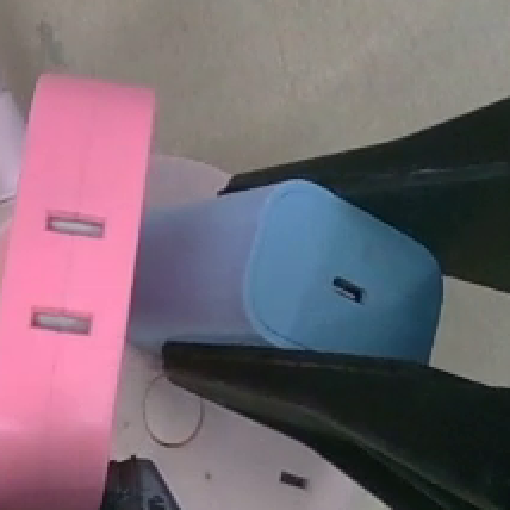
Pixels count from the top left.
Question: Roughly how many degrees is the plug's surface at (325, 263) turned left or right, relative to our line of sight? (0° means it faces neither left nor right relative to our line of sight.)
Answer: 36° right

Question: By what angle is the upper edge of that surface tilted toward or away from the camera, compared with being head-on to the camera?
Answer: 4° away

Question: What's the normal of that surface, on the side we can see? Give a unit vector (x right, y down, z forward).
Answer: x=0.54, y=-0.06, z=-0.84

